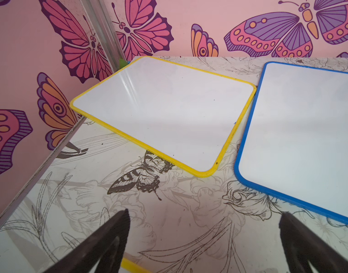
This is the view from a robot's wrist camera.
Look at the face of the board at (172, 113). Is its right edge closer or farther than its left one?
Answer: Closer
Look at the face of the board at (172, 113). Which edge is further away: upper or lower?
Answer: The upper edge
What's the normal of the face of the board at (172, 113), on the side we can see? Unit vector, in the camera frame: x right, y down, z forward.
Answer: [-0.17, -0.64, -0.75]
